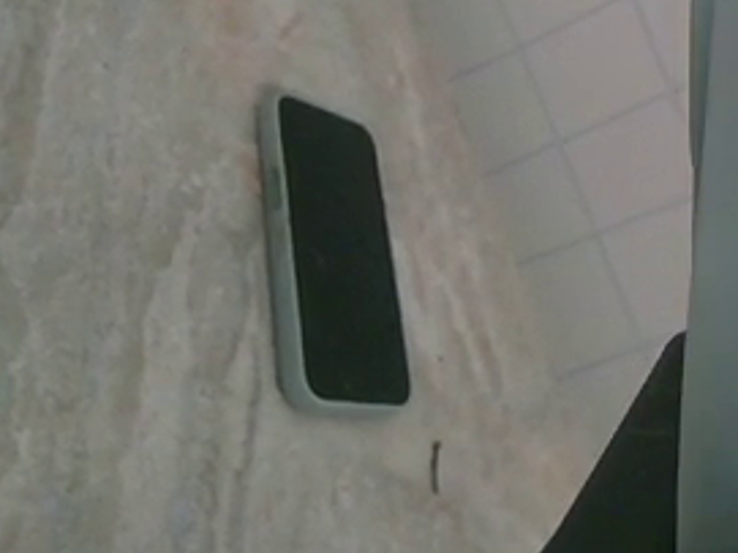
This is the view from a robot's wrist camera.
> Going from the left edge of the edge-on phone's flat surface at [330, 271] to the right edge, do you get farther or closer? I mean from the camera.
farther
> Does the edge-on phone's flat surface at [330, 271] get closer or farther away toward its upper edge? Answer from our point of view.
farther away
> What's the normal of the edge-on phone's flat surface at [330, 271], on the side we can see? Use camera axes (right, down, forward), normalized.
[0.74, -0.33, -0.58]
